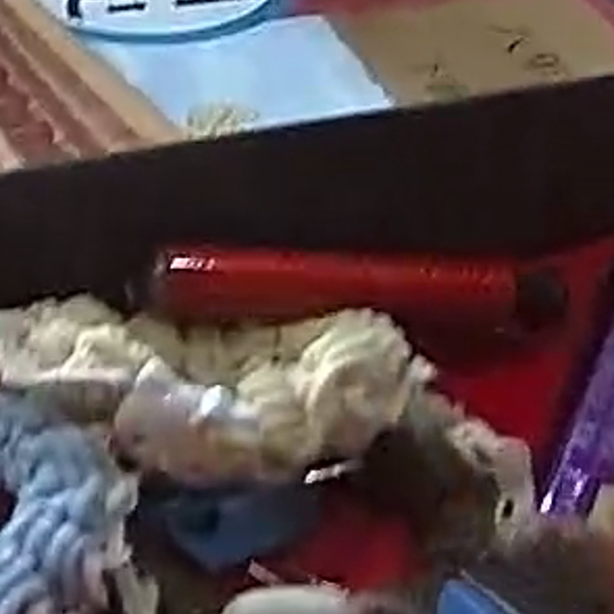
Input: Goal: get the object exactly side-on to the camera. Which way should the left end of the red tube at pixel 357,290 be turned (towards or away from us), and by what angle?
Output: turn it 25 deg away from us
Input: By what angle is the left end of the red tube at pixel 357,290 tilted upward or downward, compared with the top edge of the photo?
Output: 4 deg up
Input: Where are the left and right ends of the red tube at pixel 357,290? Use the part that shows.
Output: 147,276 and 567,303
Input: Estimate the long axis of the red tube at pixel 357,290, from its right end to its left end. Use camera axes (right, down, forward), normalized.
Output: (-0.92, -0.06, -0.38)
